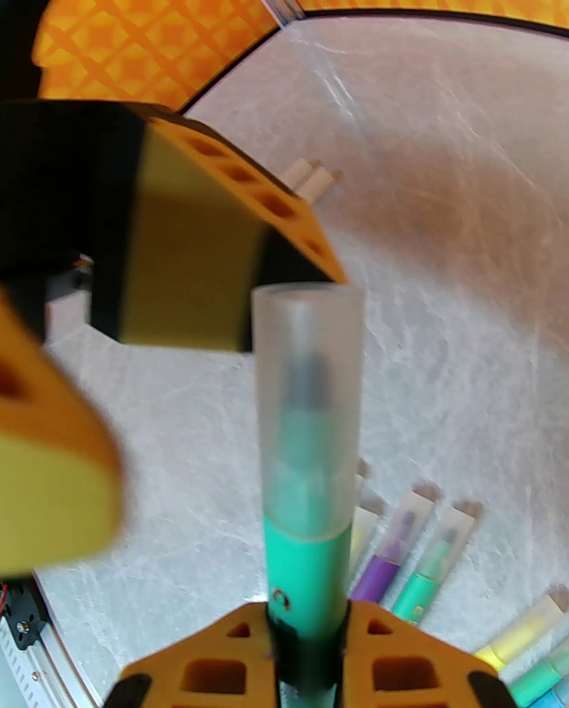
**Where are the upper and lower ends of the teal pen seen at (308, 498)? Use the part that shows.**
(309, 284) and (305, 704)

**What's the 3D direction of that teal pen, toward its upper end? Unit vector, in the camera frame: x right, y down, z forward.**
(-0.01, -0.97, -0.25)

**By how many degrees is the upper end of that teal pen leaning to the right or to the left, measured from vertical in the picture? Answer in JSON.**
{"direction": "right", "degrees": 1}

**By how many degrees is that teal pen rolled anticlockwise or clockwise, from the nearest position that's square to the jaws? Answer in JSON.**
{"direction": "none", "degrees": 0}

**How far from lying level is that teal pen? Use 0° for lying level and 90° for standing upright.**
36°

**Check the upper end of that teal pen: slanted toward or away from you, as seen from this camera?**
toward

